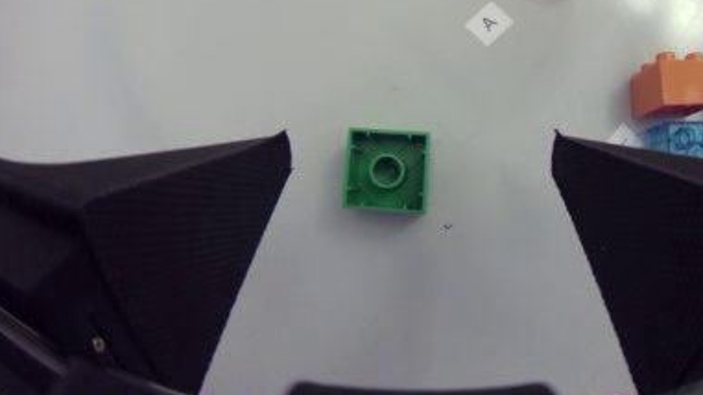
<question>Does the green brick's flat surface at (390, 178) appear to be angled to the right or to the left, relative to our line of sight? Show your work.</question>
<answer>Normal (right, down, forward): (-0.24, 0.04, -0.97)
Result: left</answer>
